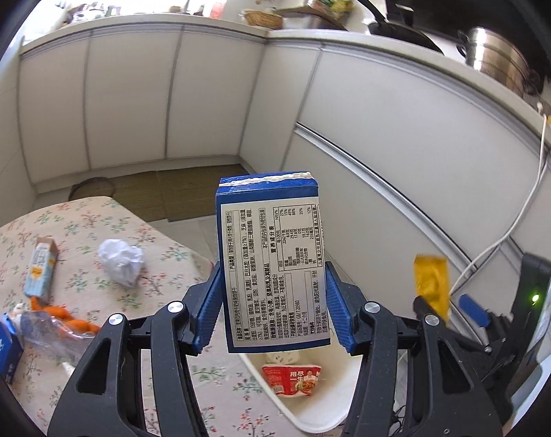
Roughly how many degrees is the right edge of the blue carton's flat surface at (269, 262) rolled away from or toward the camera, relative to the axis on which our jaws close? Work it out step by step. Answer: Normal (right, down, forward): x=0.13, y=-0.08, z=-0.99
Line between the fingertips: x=1.00, y=0.01, z=0.01
Result: 7° away from the camera.
